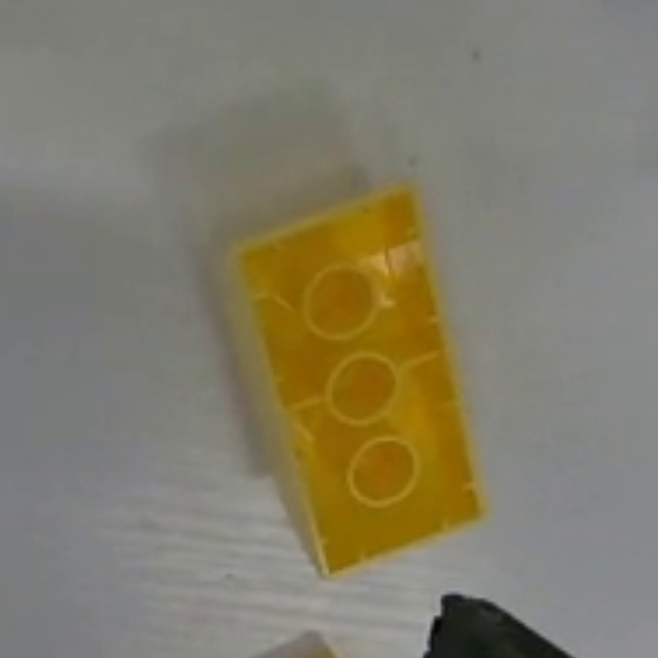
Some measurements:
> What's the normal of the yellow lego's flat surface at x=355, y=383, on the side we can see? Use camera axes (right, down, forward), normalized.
x=0.35, y=0.27, z=-0.89
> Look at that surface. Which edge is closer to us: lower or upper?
the upper edge
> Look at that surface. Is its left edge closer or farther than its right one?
closer
